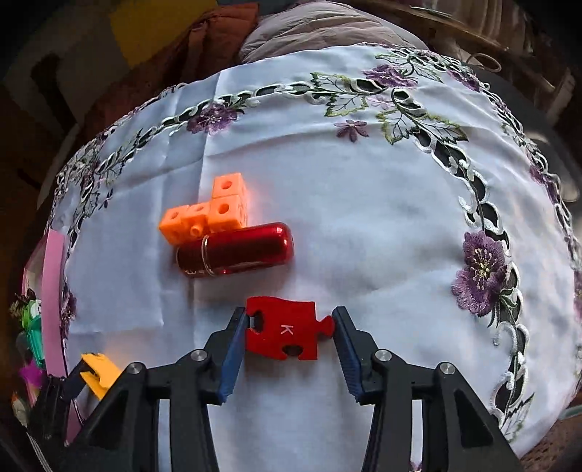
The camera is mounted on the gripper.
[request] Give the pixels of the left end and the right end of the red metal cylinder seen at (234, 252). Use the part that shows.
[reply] (177, 264) and (292, 241)
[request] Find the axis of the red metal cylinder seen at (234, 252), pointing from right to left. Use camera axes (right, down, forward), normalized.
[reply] x=-0.98, y=0.18, z=0.03
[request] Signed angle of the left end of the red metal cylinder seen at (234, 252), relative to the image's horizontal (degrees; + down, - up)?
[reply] 11
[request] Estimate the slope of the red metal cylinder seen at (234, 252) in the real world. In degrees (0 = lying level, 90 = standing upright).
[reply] 3 degrees.
